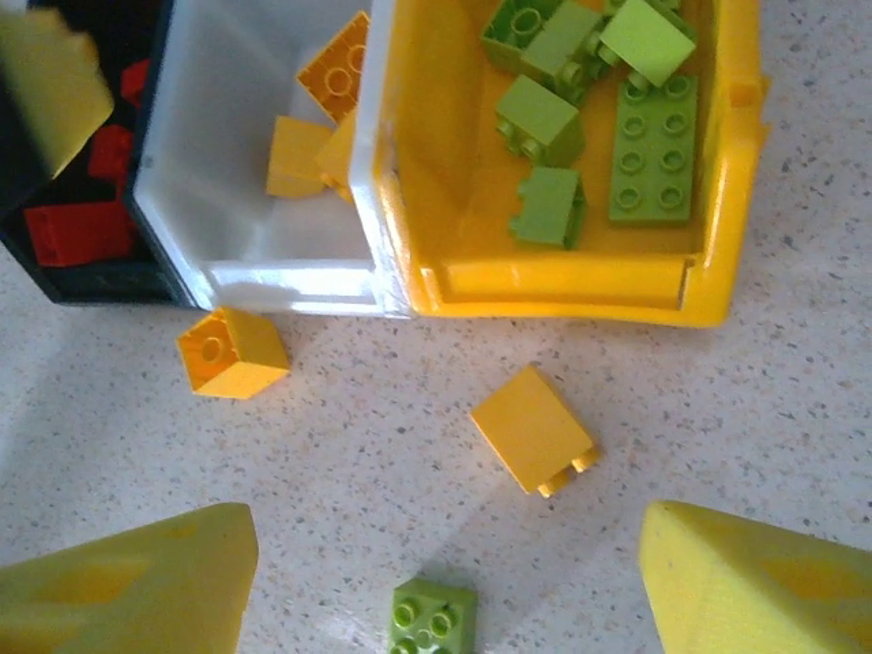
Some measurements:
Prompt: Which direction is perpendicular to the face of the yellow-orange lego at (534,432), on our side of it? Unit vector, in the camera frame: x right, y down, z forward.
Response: (-0.32, -0.27, -0.91)

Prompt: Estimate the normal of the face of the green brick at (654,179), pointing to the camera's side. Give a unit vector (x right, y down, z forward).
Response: (-0.38, -0.14, -0.92)

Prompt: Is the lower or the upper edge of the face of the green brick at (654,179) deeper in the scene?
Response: Upper

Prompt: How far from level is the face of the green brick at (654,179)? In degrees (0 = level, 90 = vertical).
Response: 3 degrees

